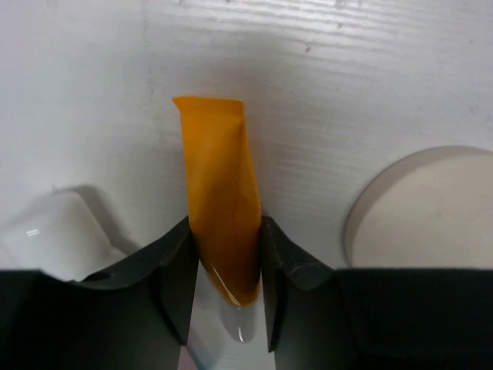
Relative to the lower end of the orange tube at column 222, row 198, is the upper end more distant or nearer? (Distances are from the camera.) nearer
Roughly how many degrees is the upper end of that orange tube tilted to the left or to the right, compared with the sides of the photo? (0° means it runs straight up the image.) 8° to the left
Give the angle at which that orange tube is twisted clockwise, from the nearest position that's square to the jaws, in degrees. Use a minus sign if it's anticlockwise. -7
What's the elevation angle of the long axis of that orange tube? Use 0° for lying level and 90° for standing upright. 5°
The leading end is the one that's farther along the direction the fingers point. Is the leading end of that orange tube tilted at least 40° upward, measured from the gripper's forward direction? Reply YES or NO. YES
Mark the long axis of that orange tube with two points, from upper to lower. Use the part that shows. column 209, row 93 and column 237, row 305
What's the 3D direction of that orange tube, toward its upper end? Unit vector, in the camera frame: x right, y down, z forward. [-0.10, -0.94, -0.33]
